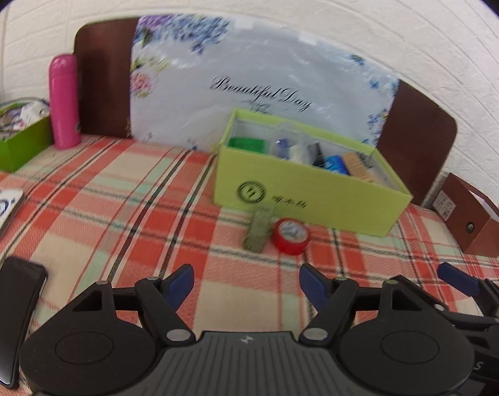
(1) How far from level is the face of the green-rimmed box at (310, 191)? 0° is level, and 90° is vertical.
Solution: 89°.
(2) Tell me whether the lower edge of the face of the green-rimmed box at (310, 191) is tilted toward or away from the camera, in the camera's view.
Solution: Away.
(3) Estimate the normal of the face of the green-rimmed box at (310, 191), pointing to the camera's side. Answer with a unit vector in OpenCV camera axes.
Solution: [-0.06, 0.62, -0.78]
